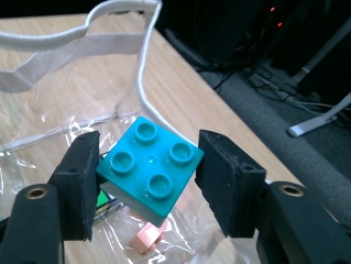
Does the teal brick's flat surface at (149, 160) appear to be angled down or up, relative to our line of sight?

Up.

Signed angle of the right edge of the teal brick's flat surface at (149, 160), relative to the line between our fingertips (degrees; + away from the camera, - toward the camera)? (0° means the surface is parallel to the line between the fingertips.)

0

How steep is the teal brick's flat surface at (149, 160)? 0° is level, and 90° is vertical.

14°.

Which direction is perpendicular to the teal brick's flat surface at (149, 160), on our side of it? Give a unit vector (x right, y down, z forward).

[0.18, -0.49, -0.85]

